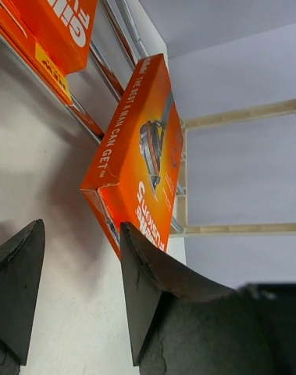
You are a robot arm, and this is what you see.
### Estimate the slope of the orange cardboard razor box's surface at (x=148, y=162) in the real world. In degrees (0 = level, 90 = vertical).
1°

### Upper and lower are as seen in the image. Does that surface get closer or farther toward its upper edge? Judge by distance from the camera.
farther

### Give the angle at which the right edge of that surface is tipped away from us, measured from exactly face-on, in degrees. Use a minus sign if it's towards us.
73

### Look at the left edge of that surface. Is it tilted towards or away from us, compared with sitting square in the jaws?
towards us

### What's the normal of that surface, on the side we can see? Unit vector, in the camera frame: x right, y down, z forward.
x=0.95, y=-0.08, z=-0.30

